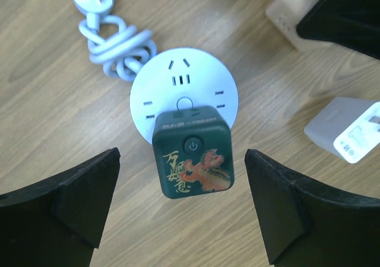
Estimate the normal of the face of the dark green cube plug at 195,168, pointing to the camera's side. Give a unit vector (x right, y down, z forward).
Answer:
(0.06, 0.27, -0.96)
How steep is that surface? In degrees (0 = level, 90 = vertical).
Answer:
4 deg.
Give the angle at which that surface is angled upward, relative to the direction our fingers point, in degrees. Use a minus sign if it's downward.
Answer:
37
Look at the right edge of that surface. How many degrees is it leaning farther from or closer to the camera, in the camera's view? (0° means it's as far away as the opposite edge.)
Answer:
Farther from the camera by 5 deg.
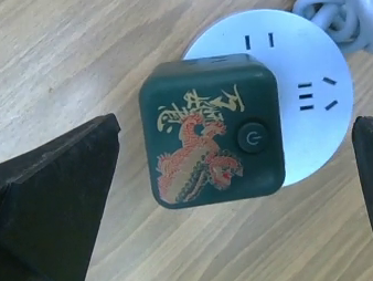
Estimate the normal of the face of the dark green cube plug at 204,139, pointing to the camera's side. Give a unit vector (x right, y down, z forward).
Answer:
(0.00, 0.25, -0.97)
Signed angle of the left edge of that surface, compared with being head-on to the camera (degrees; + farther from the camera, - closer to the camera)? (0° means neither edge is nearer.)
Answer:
-2
